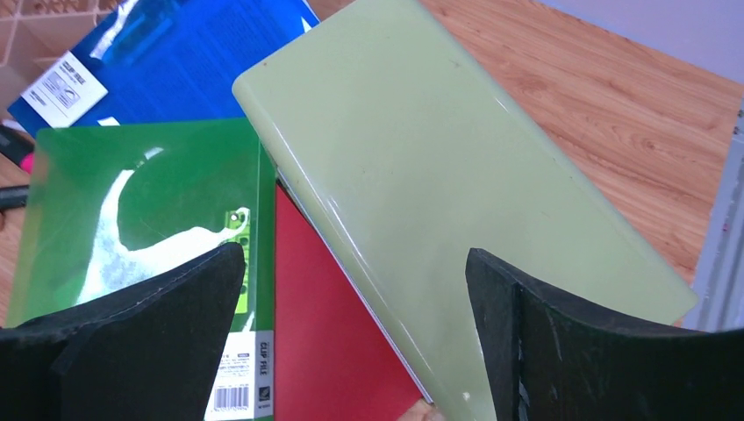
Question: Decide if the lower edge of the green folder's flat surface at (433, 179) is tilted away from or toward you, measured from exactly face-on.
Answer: toward me

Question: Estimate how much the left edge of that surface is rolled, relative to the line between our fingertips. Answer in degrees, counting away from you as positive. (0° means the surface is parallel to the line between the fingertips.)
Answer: 7

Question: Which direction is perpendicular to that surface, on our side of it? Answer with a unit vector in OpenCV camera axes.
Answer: (-0.12, -0.22, -0.97)

